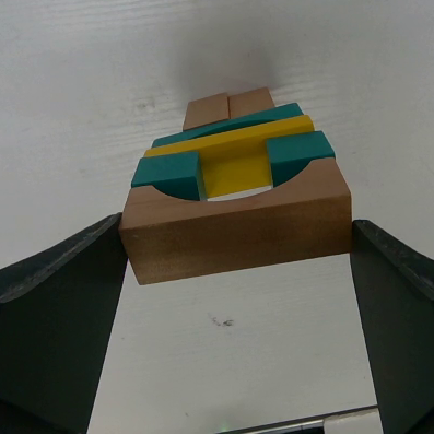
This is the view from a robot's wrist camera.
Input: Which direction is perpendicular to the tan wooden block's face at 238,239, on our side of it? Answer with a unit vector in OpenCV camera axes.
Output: x=-0.03, y=0.53, z=-0.85
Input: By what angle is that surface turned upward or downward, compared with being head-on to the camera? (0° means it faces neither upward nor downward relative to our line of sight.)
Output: 35° down
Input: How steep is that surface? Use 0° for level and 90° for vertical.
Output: 1°
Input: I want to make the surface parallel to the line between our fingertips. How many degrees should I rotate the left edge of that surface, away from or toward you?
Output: turn it 3° away from me
